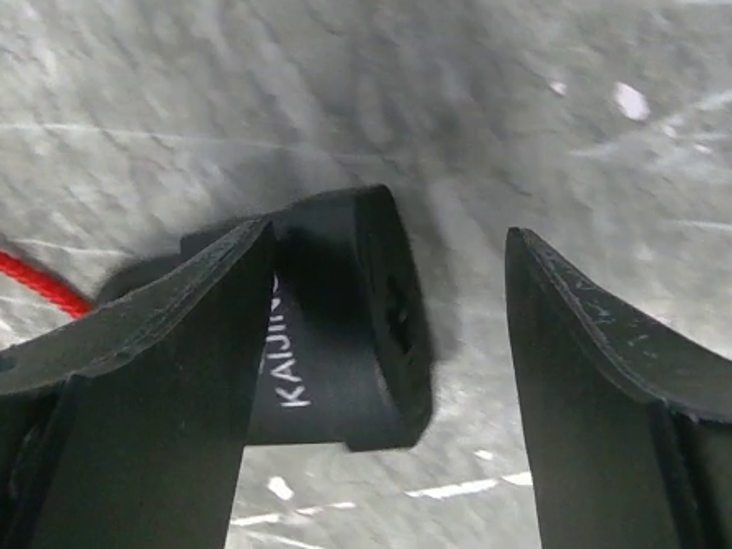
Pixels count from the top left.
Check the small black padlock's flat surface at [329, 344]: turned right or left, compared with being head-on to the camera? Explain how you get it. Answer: Normal (right, down, forward): x=-0.30, y=0.34, z=-0.89
Result: left
